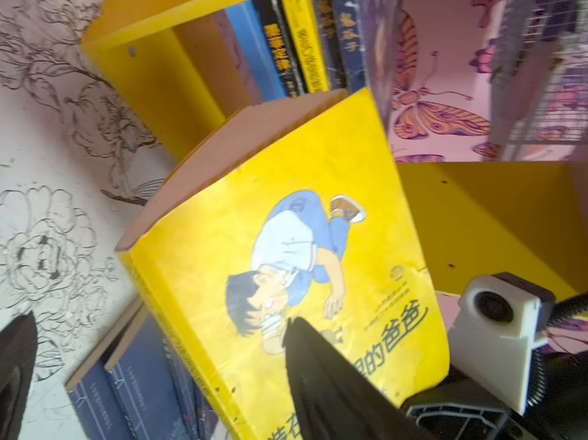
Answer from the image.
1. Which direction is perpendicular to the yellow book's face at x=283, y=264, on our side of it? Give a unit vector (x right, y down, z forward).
(0.66, 0.26, -0.71)
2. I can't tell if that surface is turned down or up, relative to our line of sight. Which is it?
Down.
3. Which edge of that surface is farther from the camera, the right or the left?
Right.
